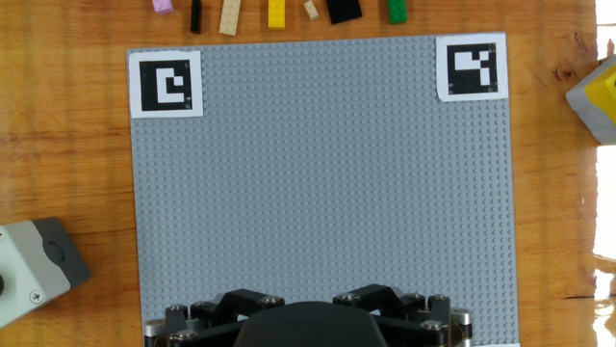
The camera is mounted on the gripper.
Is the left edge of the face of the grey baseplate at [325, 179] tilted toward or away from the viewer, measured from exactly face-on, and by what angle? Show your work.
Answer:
Normal (right, down, forward): [0.01, -0.01, -1.00]
Result: Toward the viewer by 3 deg
